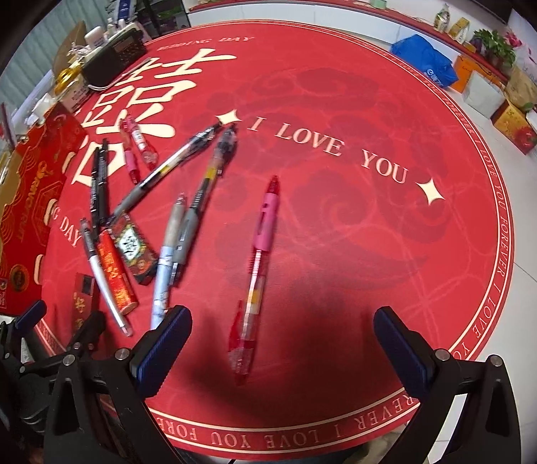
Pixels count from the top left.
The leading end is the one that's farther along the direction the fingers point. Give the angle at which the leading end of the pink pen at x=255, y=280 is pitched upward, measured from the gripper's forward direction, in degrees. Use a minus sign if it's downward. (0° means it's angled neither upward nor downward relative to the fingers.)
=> 62
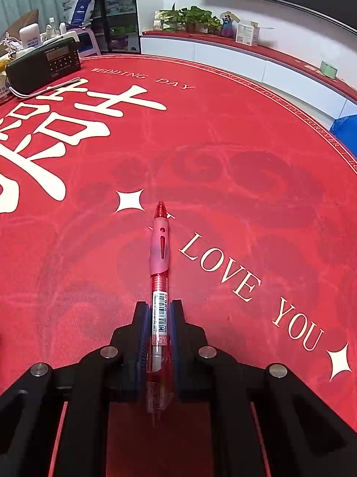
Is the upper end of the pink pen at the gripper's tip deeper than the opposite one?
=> yes
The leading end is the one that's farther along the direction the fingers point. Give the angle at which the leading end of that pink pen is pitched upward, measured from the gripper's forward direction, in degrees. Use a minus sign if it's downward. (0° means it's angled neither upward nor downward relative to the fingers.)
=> 48
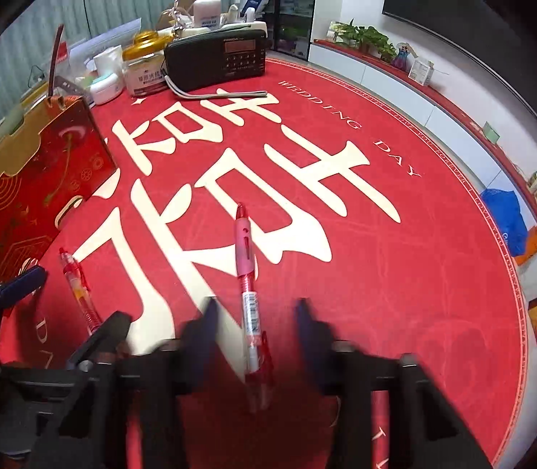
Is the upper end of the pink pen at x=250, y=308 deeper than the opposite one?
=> yes
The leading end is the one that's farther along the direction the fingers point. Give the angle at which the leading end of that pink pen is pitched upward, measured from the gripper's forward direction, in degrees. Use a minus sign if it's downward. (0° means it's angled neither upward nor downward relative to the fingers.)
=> 50
